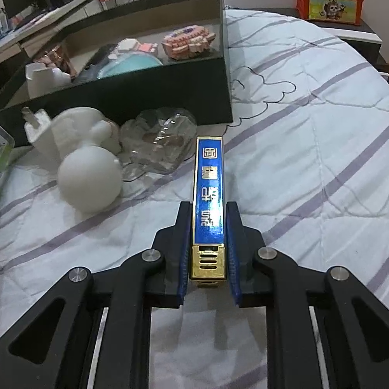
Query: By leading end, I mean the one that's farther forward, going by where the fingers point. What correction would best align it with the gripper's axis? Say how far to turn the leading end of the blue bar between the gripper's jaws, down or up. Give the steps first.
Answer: Ends: upper [207, 136]; lower [210, 284]
Axis, lower to upper (right, down, forward): x=0.01, y=-0.90, z=0.44
Fingers: x=0.04, y=-0.43, z=0.90
Result: turn it 38 degrees down
